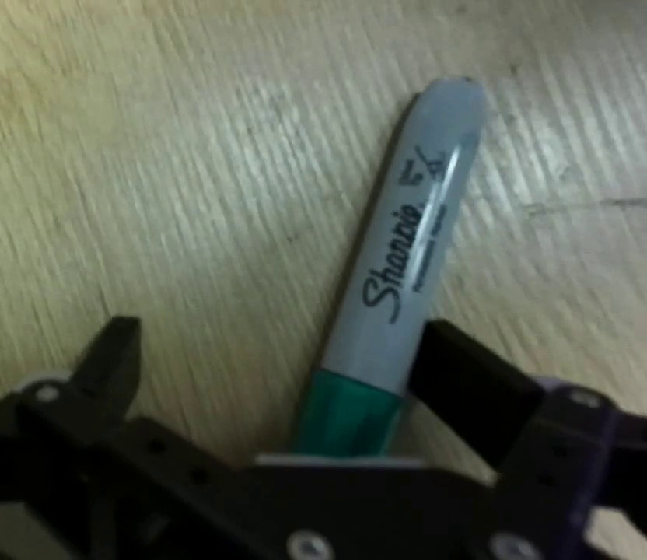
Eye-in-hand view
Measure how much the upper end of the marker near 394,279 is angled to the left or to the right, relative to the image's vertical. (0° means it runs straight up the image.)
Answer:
To the right by 18 degrees
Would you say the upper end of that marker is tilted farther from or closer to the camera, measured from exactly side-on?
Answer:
Farther from the camera
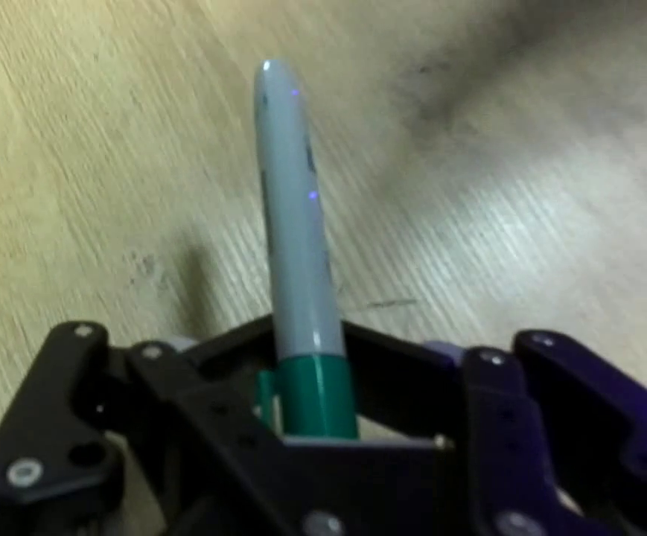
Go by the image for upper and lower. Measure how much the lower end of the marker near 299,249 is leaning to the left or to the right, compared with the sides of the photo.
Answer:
To the right by 7 degrees
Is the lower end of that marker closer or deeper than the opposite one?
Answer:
Closer
